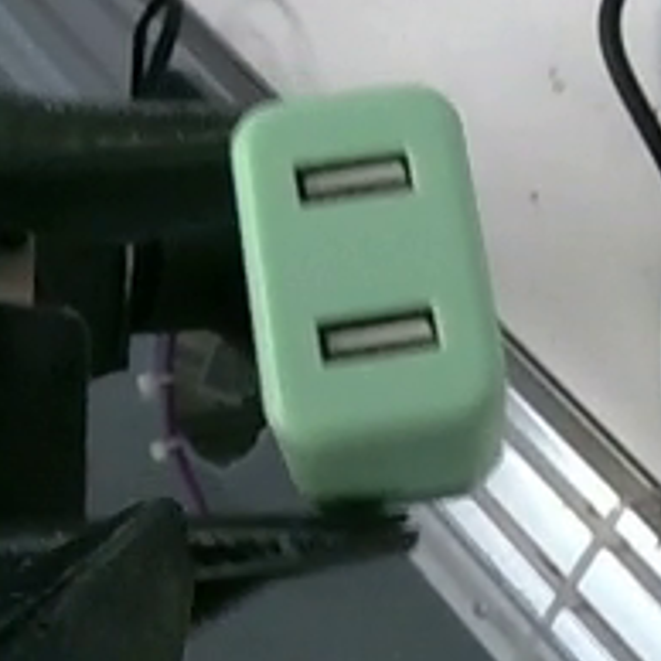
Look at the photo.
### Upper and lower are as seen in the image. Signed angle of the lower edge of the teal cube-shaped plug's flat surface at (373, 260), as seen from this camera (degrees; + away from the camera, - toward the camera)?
-22

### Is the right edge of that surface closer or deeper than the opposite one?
closer

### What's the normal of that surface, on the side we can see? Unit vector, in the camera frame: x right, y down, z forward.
x=-0.17, y=-0.32, z=-0.93

